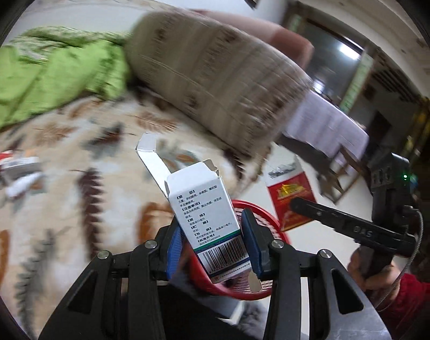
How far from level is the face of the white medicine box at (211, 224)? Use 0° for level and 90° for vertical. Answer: 48°
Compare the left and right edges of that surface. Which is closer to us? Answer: Left
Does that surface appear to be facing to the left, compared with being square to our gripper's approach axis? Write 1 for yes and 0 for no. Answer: 0
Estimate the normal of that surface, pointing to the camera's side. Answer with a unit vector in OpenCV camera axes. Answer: (0.21, -0.02, -0.98)
